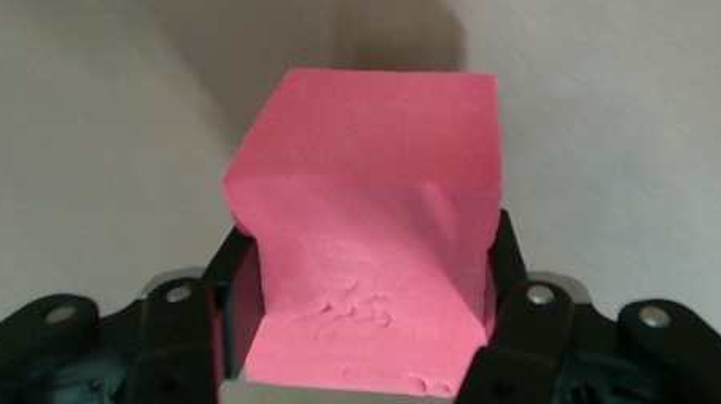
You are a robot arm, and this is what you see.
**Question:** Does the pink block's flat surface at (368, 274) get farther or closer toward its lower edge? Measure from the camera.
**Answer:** Farther.

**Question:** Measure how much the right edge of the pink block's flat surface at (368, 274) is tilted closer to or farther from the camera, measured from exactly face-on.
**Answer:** 11° closer.

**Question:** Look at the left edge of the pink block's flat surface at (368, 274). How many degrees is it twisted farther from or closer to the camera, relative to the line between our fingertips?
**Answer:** 5° farther.

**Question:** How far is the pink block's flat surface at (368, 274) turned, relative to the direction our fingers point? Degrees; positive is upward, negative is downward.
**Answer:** -14

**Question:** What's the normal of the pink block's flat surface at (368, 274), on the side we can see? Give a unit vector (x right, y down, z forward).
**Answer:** x=-0.15, y=0.57, z=-0.81

